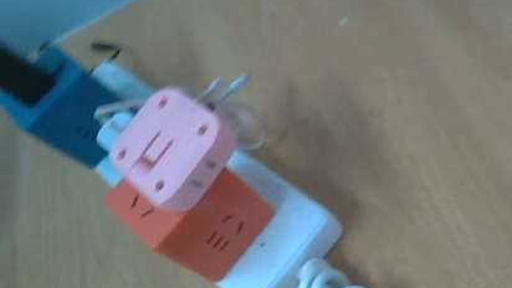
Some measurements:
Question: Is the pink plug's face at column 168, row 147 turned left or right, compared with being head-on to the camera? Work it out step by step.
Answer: Normal (right, down, forward): x=-0.54, y=-0.45, z=-0.71
Result: Left.

